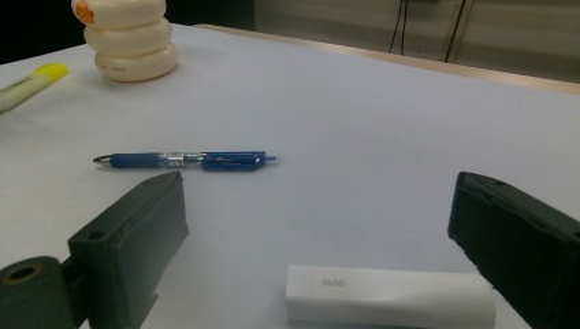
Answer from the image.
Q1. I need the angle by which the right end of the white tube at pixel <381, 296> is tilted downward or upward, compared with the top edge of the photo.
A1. 0°

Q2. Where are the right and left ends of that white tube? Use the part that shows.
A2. <492, 297> and <286, 295>

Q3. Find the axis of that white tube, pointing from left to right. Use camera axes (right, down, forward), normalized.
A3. x=0.99, y=-0.04, z=-0.12

